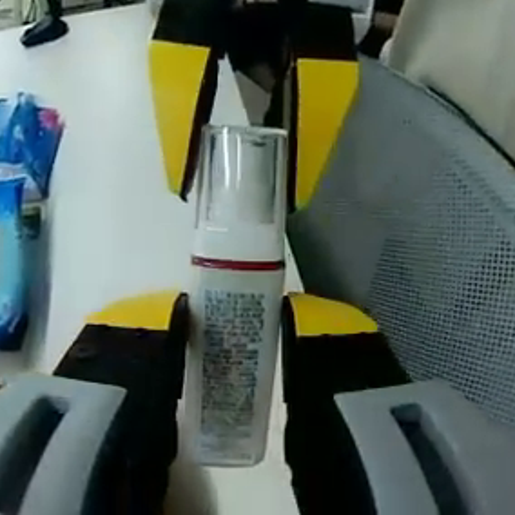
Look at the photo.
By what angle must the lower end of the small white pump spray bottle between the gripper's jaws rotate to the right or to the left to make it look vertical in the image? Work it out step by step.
Ends: lower column 220, row 466; upper column 248, row 127
Result: turn it 5° to the right
